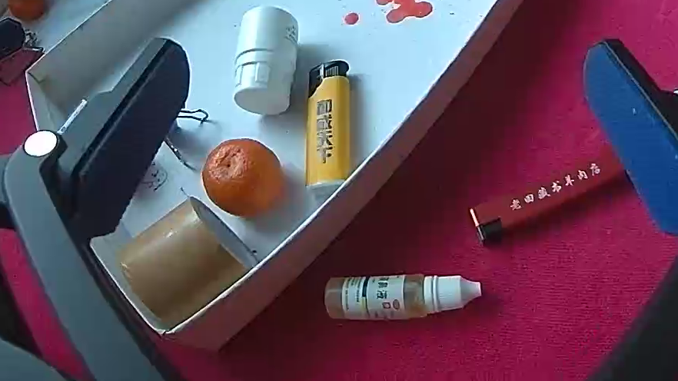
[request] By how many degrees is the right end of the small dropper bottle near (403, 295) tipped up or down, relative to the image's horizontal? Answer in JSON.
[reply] {"direction": "up", "degrees": 1}
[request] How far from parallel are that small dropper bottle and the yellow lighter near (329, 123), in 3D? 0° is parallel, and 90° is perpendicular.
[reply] 83 deg
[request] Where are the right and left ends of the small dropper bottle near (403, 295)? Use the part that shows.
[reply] (481, 290) and (324, 292)
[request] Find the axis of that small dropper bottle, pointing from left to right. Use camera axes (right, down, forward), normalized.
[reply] (0.97, 0.00, -0.24)
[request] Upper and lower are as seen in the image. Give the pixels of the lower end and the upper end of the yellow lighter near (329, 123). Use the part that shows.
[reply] (330, 185) and (329, 60)
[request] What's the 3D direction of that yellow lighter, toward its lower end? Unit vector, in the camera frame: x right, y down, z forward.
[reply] (0.02, 0.91, -0.41)
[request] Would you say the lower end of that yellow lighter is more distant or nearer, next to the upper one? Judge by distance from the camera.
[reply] Nearer
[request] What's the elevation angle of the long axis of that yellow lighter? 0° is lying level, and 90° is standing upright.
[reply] 0 deg
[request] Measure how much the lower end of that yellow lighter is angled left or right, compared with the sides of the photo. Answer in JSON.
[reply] {"direction": "right", "degrees": 1}
